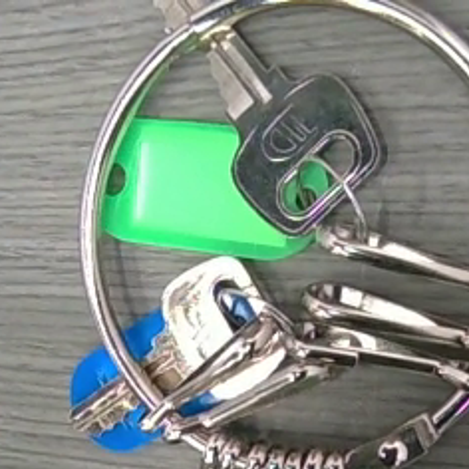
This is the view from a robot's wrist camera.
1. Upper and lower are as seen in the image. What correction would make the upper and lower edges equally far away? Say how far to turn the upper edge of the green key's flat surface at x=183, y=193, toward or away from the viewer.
Turn it toward the viewer by 2°
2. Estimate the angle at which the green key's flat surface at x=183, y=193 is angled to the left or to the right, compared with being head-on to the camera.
Left by 27°
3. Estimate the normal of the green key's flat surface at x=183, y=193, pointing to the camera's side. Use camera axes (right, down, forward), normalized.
x=-0.40, y=0.01, z=-0.92
